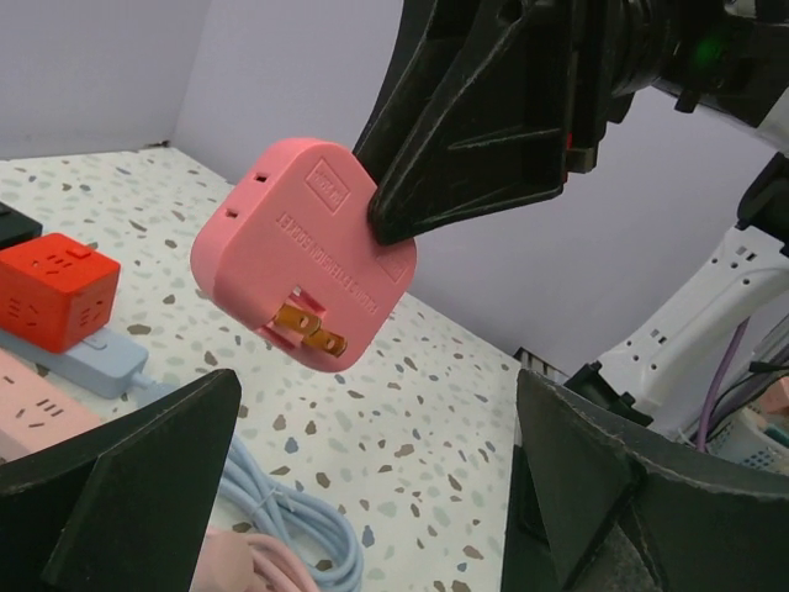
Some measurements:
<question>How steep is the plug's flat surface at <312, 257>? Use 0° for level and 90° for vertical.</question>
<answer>66°</answer>
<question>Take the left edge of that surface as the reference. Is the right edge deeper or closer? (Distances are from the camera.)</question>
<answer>deeper</answer>
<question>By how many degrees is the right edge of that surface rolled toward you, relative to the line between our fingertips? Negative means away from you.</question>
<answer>-44</answer>
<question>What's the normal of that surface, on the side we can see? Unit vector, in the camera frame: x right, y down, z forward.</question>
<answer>x=0.69, y=0.24, z=-0.68</answer>
